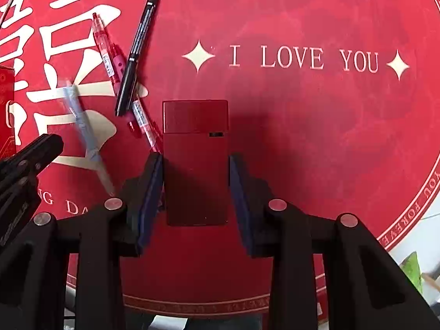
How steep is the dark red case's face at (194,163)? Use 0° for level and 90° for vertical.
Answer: 13°
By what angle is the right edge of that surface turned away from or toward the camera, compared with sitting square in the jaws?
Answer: Toward the camera by 1°
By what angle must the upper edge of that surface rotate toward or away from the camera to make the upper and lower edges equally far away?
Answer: Turn it away from the camera by 15°
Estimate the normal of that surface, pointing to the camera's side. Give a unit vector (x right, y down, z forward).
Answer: [0.09, 0.26, -0.96]
